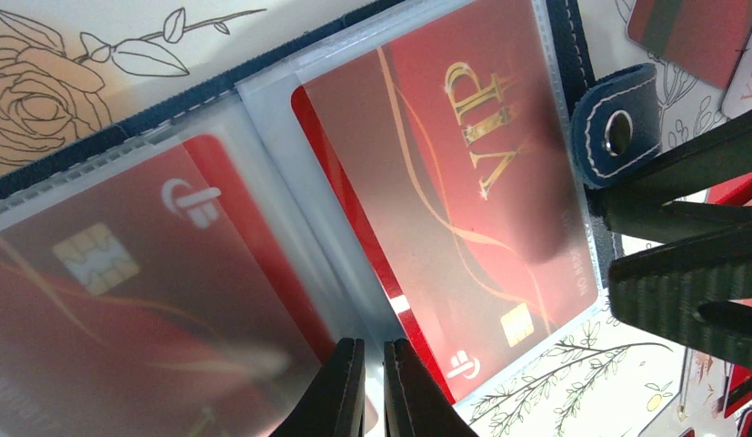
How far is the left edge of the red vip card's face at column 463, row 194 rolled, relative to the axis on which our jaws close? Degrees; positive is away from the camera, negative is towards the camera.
-21
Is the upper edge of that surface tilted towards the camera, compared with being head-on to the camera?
Yes
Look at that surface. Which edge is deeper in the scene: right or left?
Right
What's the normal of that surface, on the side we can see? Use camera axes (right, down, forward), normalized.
x=0.36, y=0.25, z=-0.90
